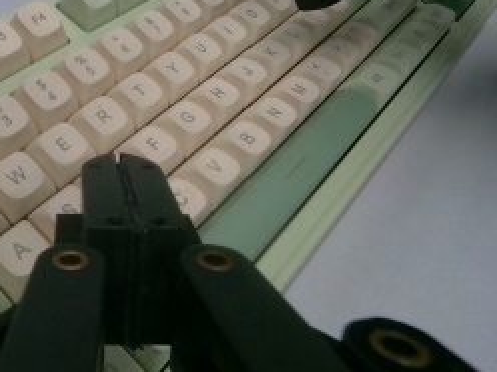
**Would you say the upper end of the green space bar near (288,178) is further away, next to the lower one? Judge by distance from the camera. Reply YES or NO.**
YES

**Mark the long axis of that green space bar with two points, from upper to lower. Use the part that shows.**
(363,92) and (220,254)

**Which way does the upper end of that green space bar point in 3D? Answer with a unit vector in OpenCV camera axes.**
x=0.50, y=-0.56, z=0.67

